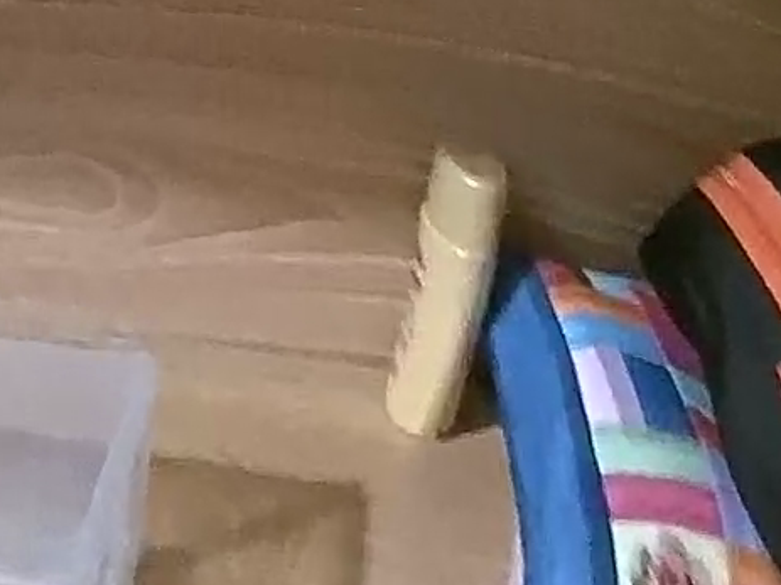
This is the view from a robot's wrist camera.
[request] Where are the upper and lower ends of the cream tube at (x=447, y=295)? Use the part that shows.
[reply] (x=470, y=151) and (x=416, y=438)
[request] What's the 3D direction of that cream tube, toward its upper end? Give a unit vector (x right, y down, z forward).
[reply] (0.16, -0.86, -0.49)
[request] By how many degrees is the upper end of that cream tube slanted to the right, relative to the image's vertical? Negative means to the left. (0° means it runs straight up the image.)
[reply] 11
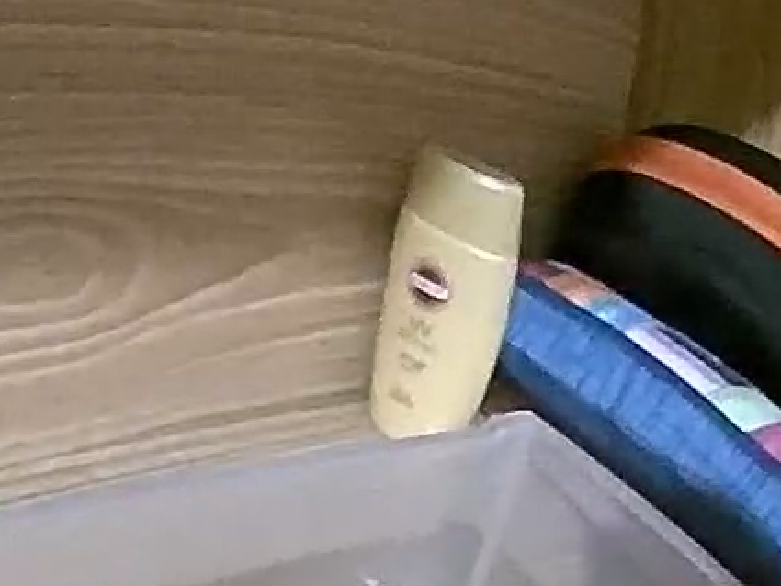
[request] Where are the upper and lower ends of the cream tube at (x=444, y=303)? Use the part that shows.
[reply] (x=469, y=160) and (x=411, y=447)
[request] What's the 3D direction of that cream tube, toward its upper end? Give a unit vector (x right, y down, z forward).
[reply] (0.22, -0.93, -0.30)
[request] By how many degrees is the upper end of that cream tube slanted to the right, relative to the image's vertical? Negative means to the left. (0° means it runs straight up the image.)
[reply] 11
